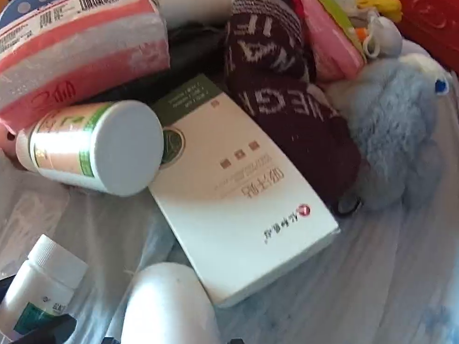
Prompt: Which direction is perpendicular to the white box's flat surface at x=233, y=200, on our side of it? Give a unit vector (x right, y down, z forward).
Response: (-0.18, -0.45, -0.87)

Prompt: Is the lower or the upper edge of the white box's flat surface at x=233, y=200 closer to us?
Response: the lower edge

